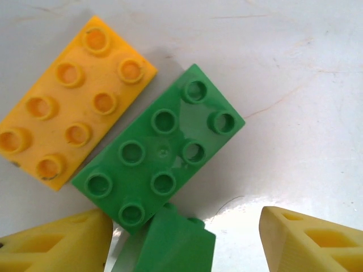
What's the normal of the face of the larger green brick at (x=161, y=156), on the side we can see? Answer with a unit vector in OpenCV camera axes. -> (0.23, 0.10, -0.97)
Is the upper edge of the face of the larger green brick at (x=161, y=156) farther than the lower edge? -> No.
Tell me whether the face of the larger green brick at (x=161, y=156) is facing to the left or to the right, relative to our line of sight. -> To the right.
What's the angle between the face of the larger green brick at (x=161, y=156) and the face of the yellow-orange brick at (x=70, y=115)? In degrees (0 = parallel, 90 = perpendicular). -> 3 degrees.
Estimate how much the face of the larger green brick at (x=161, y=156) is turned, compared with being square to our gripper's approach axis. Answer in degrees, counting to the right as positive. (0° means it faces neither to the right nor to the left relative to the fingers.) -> 15
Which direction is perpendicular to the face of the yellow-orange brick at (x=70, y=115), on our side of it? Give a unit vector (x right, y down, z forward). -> (0.19, 0.11, -0.98)
